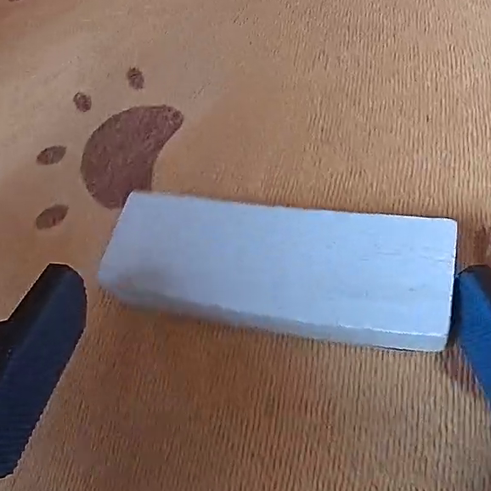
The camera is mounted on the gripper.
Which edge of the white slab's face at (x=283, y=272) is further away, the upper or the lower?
The upper edge.

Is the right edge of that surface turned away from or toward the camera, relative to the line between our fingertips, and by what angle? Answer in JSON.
{"direction": "toward", "degrees": 14}

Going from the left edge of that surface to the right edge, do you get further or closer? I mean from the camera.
Closer.

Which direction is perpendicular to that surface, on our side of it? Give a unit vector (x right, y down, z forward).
[-0.28, -0.39, -0.88]

